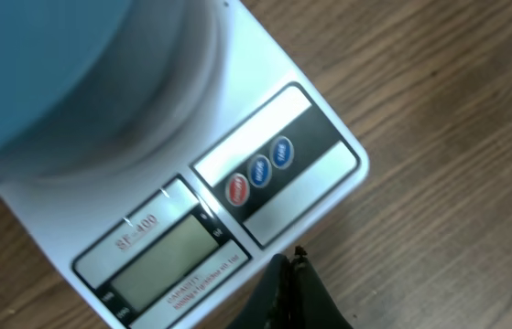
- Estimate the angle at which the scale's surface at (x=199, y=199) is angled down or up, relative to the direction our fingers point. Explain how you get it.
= Normal (right, down, forward): [-0.05, -0.01, -1.00]
Fingers: [0.12, -0.44, 0.89]
Result: 27 degrees up.
